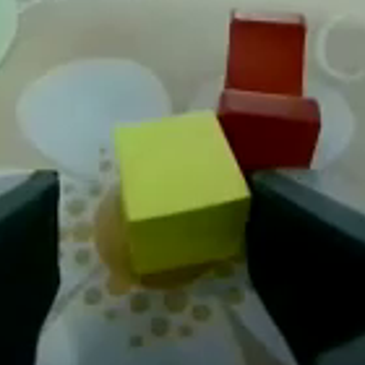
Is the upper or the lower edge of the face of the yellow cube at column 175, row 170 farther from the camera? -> Upper
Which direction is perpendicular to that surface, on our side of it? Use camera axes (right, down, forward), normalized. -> [-0.01, -0.56, -0.83]
